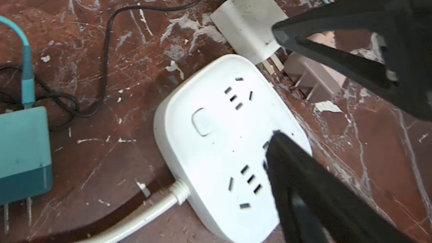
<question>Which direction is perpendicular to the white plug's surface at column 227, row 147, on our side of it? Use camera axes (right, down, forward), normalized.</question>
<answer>(0.48, -0.12, -0.87)</answer>
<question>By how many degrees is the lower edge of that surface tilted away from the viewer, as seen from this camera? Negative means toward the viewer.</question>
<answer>-4</answer>
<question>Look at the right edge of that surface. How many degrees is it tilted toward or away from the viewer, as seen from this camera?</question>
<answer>away from the viewer by 31 degrees</answer>
